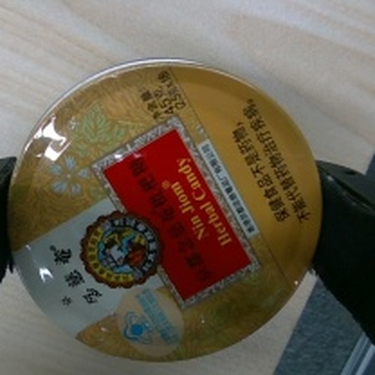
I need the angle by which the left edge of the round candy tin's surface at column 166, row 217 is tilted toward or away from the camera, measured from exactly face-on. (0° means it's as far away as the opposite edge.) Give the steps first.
Normal (right, down, forward): [0.20, 0.25, -0.95]
Result: 9 degrees toward
